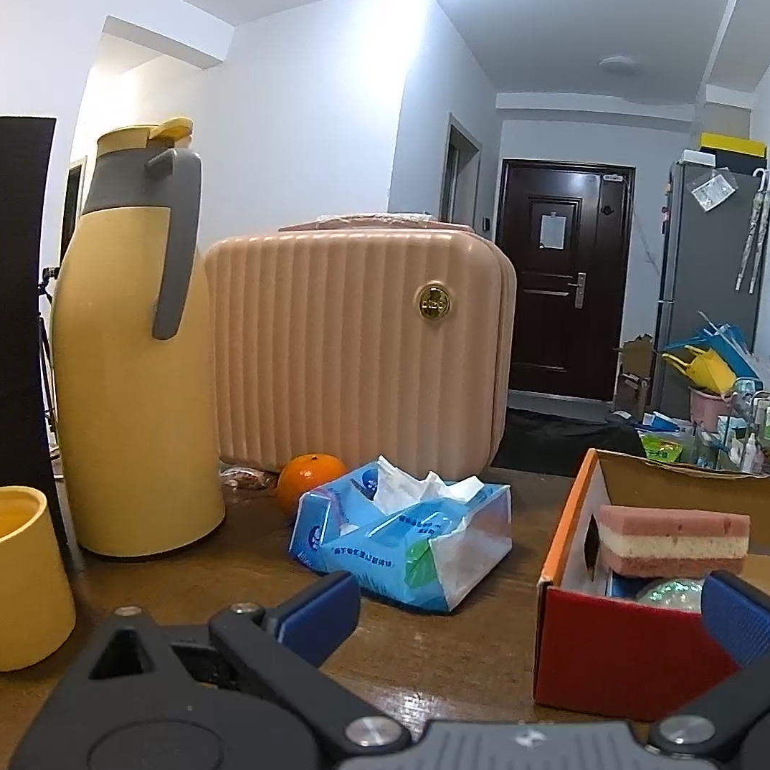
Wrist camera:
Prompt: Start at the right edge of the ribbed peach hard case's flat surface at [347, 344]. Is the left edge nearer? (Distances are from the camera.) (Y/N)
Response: N

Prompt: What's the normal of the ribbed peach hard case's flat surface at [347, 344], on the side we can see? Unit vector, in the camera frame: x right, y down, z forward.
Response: [-0.37, 0.16, -0.92]

